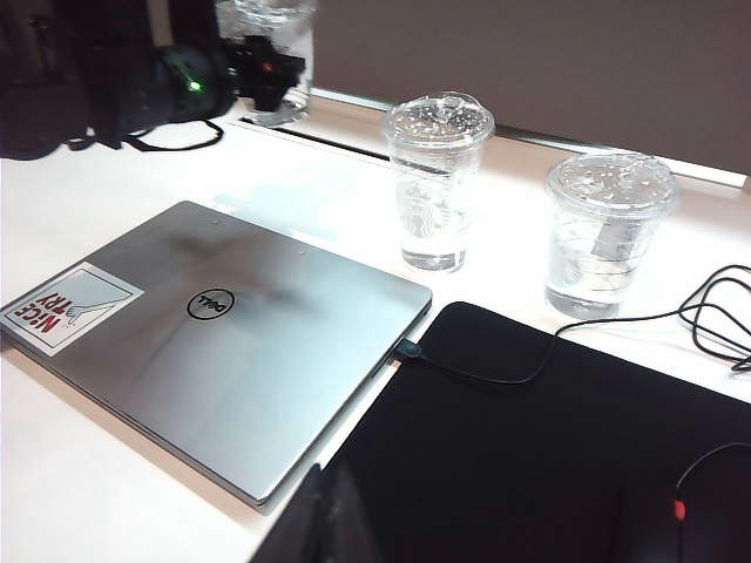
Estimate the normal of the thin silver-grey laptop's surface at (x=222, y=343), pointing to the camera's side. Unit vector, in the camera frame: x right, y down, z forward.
(-0.04, -0.77, -0.64)

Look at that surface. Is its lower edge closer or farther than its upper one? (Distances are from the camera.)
Closer

